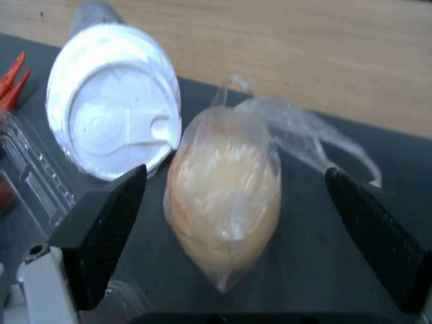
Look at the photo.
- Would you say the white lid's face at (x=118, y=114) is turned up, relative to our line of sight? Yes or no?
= no
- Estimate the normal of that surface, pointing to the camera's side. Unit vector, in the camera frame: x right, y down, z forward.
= x=0.42, y=0.56, z=-0.72
